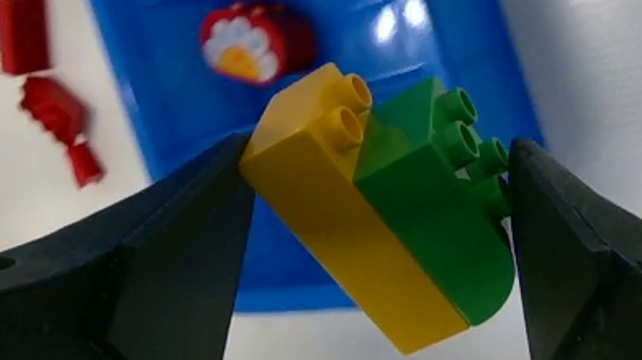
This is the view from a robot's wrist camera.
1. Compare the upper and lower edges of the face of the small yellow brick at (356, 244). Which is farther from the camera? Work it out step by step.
Normal (right, down, forward): [-0.22, 0.54, -0.81]
Result: Lower.
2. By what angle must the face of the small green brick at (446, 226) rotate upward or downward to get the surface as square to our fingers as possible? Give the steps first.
Normal (right, down, forward): [-0.18, 0.55, -0.82]
Fingers: [0.08, -0.86, 0.50]
Result: Turn it down by 26°.
